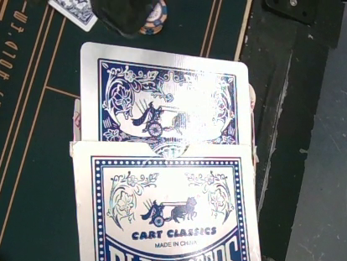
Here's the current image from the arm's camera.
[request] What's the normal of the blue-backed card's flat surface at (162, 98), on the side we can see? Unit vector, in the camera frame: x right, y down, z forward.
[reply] x=0.26, y=-0.31, z=-0.91
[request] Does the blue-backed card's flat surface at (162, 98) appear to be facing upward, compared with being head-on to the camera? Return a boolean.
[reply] True
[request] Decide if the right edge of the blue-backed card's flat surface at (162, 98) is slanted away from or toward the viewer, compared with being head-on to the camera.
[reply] Away from the viewer.
